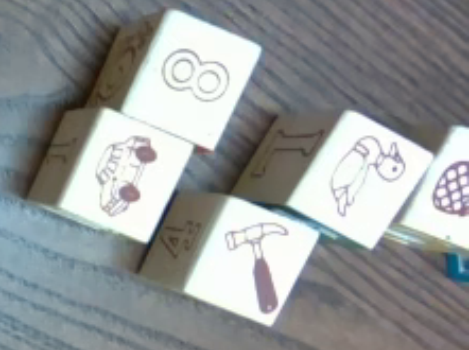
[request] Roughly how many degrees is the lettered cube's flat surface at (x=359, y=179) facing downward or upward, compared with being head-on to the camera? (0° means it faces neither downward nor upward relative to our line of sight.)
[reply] downward by 3°
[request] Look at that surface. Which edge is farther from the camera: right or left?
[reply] the right edge
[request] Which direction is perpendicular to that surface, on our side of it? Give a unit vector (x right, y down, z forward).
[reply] x=0.52, y=0.02, z=-0.85
